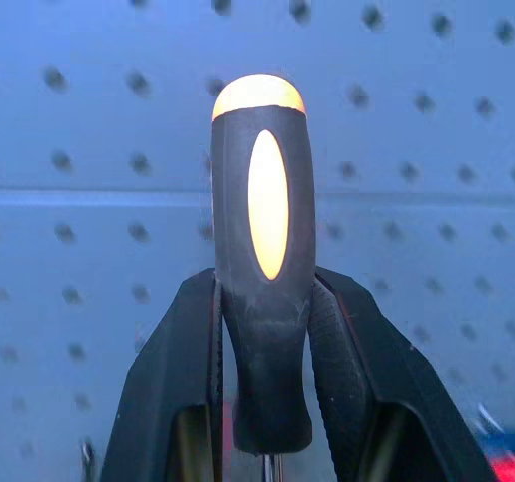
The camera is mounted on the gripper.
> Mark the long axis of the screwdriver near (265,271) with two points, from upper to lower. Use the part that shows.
(255,75) and (275,480)
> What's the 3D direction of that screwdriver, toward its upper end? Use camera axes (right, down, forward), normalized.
x=-0.05, y=-1.00, z=0.04
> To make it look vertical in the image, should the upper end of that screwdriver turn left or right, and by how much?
turn it 3 degrees right
